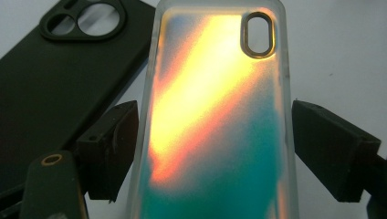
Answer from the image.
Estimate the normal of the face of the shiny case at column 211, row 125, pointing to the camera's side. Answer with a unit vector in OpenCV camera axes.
[-0.03, -0.26, -0.96]
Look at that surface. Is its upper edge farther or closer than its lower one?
farther
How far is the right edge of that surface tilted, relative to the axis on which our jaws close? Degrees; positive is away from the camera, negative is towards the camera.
-2
